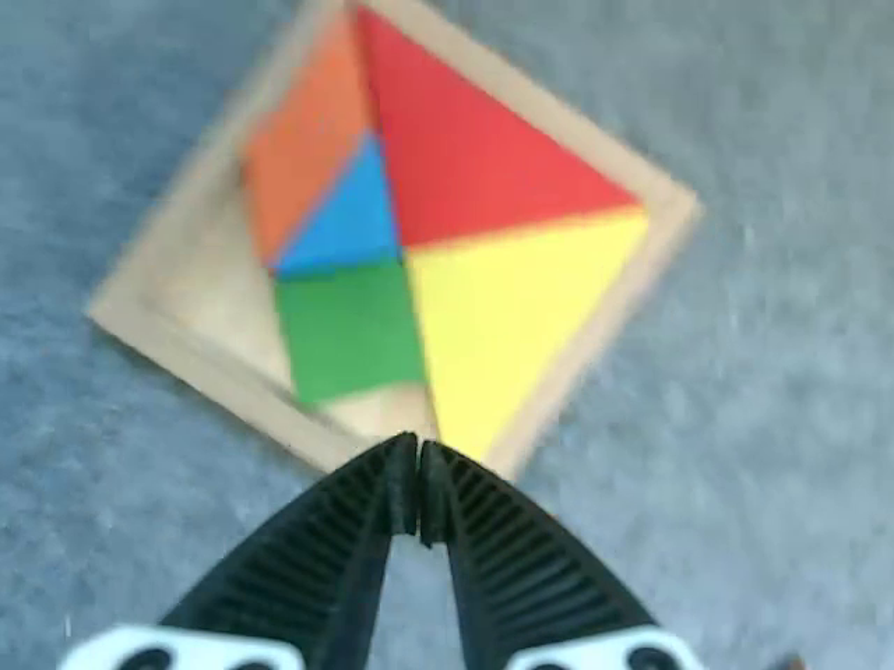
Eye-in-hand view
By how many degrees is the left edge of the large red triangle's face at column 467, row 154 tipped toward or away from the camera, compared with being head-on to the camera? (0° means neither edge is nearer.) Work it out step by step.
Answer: Normal (right, down, forward): [0.04, 0.00, -1.00]
Result: toward the camera by 4 deg
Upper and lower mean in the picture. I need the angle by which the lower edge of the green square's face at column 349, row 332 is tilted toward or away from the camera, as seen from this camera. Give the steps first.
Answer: Normal (right, down, forward): [0.03, 0.03, -1.00]
Result: away from the camera by 2 deg
